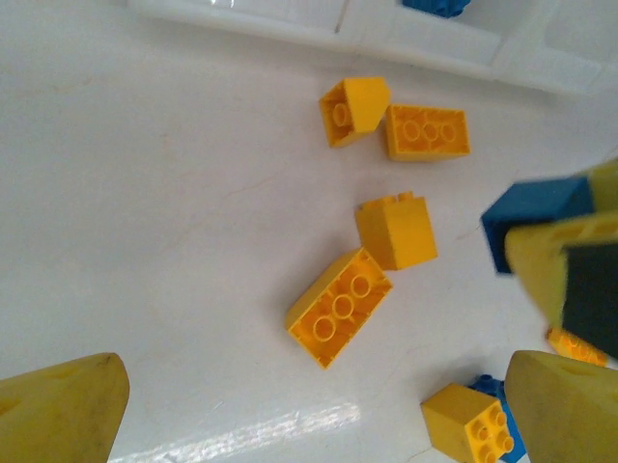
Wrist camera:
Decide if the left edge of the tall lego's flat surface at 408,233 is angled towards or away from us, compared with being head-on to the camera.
towards us
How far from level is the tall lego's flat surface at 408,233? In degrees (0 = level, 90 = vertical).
2°
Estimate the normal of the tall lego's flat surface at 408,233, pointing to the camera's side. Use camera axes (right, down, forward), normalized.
(0.41, -0.11, -0.90)
